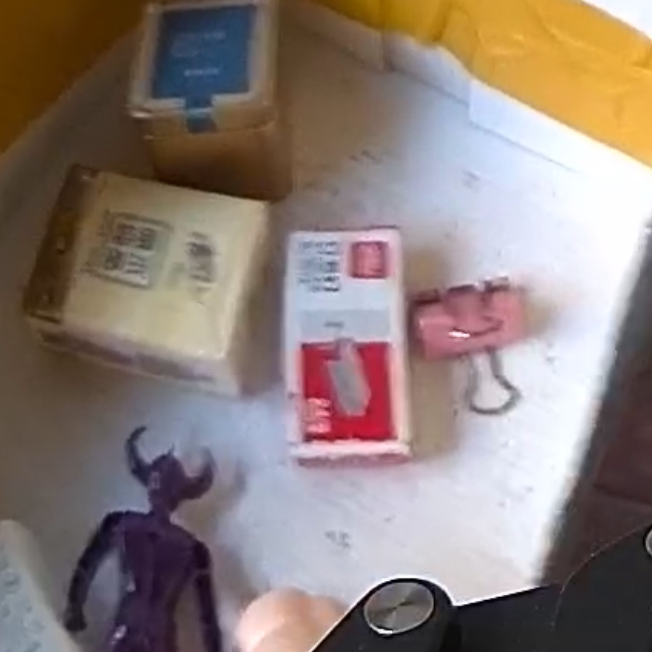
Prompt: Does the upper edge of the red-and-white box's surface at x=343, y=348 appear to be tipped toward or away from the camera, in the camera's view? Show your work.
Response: Normal (right, down, forward): (-0.16, -0.42, -0.89)
Result: Away

